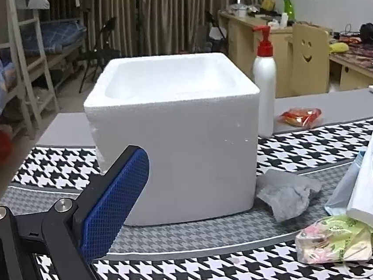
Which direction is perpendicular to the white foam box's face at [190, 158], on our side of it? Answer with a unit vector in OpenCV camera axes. [0.12, 0.50, -0.86]
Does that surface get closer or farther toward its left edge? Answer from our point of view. closer
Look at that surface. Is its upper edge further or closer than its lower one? closer
